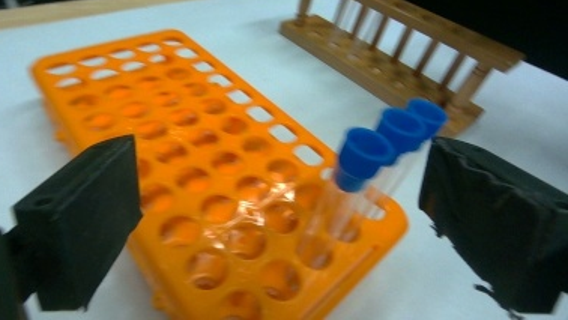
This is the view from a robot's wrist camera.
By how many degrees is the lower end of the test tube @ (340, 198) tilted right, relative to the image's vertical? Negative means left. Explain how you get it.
Ends: lower (306, 265); upper (374, 132)
Result: -27

